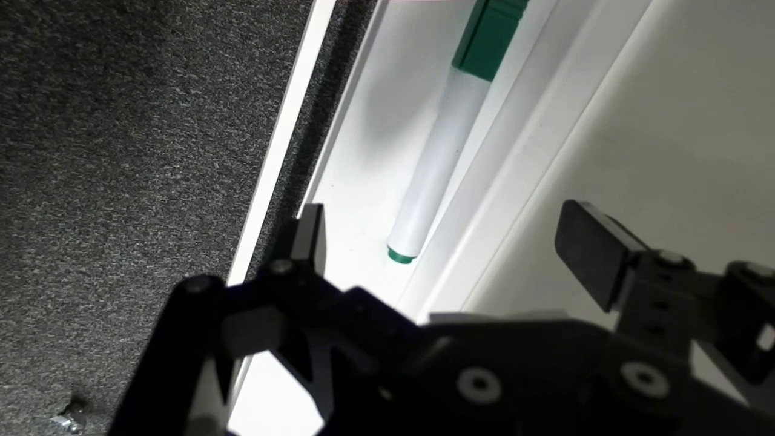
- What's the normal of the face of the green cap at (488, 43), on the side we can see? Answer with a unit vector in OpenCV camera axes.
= [0.08, 0.47, -0.88]
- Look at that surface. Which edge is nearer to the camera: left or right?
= left
